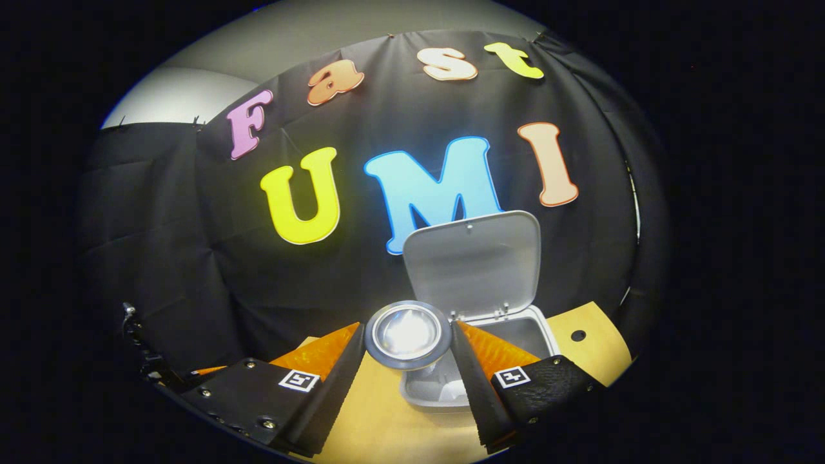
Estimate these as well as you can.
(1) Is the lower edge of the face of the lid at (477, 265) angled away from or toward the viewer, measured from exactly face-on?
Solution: Away from the viewer
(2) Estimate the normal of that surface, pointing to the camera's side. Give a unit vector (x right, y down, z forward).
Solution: x=-0.12, y=0.36, z=-0.93
